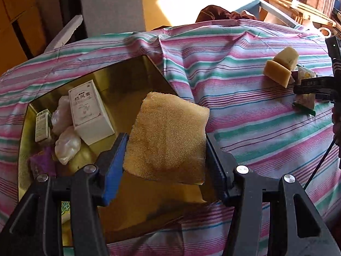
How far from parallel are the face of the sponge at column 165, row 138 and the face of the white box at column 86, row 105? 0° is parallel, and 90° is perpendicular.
5 degrees
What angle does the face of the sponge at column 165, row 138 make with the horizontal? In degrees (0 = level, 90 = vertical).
7 degrees
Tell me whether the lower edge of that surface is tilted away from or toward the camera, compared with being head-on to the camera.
toward
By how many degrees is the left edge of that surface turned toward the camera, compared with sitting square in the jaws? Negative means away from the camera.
-5
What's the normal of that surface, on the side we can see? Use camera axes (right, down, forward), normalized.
(-0.05, -0.44, -0.90)
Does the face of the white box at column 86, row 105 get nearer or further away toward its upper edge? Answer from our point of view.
further away
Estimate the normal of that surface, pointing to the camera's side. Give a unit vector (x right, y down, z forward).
(-0.04, -0.52, -0.85)
